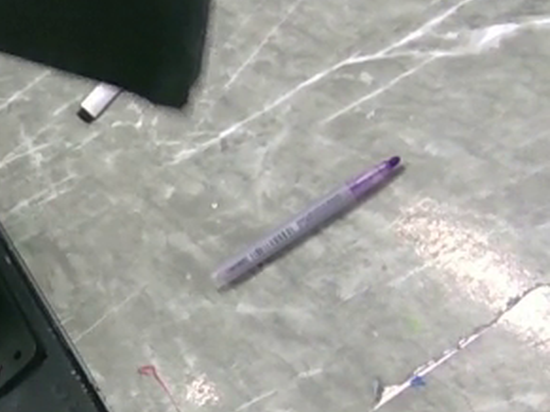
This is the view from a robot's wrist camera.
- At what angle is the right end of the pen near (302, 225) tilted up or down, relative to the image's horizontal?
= Up by 33°
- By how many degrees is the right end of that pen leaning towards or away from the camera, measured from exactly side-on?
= Towards by 2°
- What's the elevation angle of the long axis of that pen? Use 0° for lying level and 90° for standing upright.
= 1°
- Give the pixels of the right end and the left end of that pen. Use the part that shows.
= (400, 161) and (215, 282)
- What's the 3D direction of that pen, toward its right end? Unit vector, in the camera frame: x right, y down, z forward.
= (0.82, -0.57, -0.04)
